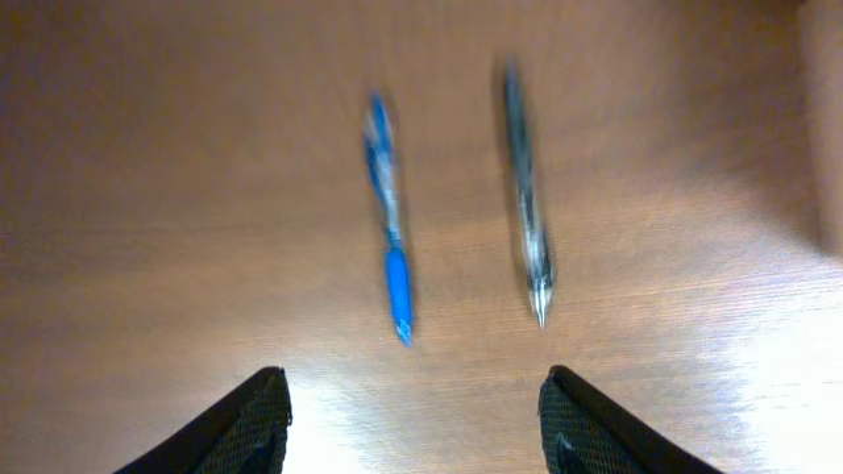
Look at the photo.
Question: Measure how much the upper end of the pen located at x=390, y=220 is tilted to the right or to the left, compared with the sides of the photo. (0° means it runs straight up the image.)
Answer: To the left by 8 deg

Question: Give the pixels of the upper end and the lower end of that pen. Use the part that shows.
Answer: x=372, y=93 and x=407, y=344

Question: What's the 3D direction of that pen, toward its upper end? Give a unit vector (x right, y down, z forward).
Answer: x=-0.14, y=-0.99, z=-0.02

